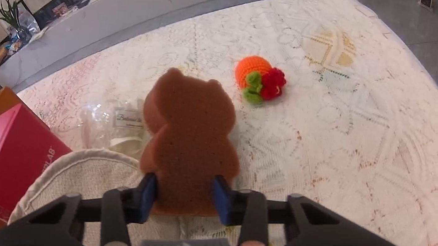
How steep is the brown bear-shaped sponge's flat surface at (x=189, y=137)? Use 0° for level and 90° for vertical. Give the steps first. Normal (right, down, forward): (0.28, -0.39, -0.88)
Up: (-0.24, -0.60, -0.76)
Result: 33°.
